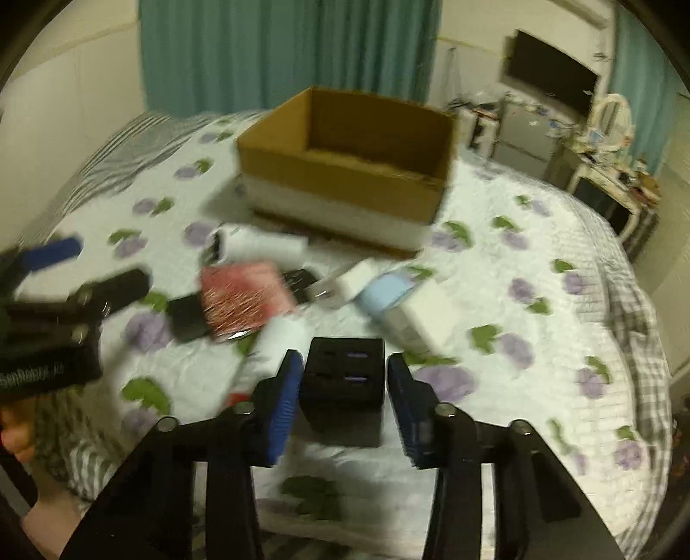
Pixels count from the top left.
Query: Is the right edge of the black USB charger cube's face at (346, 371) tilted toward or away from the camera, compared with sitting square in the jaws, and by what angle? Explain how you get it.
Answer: Normal (right, down, forward): [-0.03, -0.80, -0.60]
Line between the fingertips: [1.00, 0.00, 0.00]
Result: 2° toward
